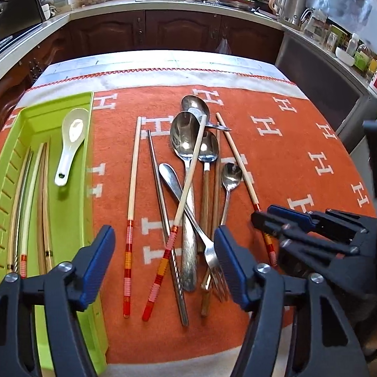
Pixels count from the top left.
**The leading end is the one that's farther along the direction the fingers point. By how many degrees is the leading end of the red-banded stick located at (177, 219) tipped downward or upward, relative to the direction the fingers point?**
upward by 47 deg

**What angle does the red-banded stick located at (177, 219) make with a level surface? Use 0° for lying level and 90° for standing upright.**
5 deg

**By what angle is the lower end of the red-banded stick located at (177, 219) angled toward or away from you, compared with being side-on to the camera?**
toward me by 24 deg

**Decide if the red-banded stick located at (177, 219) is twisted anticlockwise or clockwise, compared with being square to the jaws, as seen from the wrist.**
clockwise

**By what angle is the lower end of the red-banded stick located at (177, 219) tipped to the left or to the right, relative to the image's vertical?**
to the left by 17 deg

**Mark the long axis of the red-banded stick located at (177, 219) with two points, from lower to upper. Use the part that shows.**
(144, 320) and (205, 115)

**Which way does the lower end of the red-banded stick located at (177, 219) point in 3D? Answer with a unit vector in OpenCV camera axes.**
(-0.24, 0.86, -0.45)

